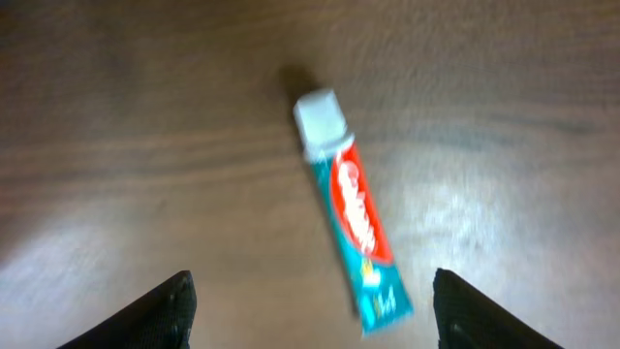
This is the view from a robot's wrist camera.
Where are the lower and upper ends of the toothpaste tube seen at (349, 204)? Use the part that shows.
(390, 327) and (311, 93)
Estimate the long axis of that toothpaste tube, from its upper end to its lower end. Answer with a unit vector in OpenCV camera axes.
(0.32, 0.85, 0.42)
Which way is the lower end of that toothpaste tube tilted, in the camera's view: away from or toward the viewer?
Away
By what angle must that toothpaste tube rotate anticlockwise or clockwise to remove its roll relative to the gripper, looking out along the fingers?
Turn it 19° clockwise
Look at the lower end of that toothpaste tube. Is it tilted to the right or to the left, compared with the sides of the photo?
Right
